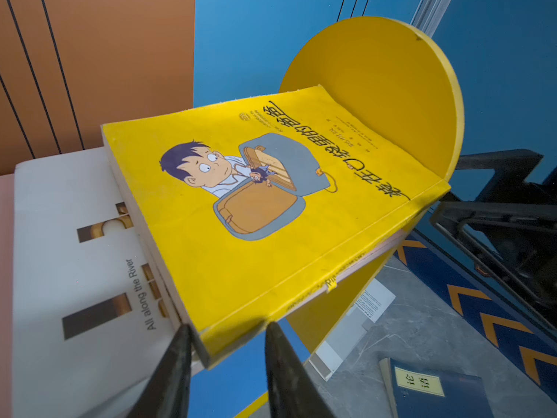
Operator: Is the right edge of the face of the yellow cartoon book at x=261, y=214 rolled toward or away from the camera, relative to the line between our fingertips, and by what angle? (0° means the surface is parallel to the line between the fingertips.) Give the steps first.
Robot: Normal (right, down, forward): x=0.30, y=-0.65, z=-0.70
Line between the fingertips: x=0.98, y=-0.01, z=0.21
Result: 9° away from the camera
